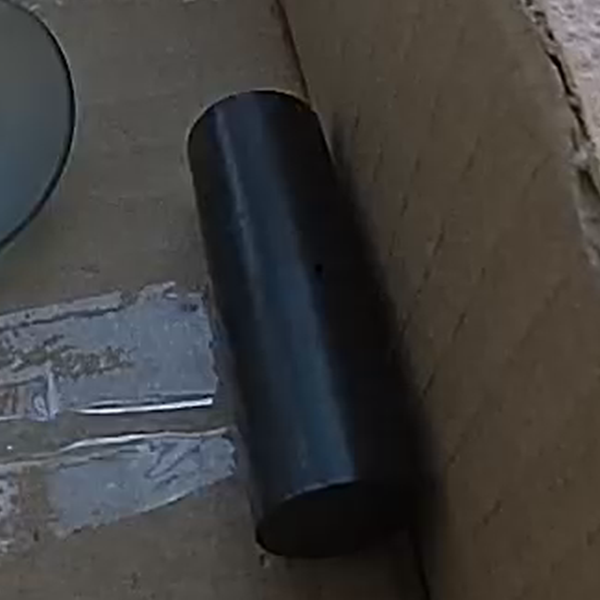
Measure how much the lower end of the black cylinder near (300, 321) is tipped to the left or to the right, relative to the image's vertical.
right by 13 deg

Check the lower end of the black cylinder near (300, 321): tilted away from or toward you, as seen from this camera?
toward

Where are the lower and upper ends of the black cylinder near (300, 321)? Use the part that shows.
(350, 551) and (245, 92)

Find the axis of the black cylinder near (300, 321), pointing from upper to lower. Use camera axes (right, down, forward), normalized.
[0.19, 0.82, -0.54]

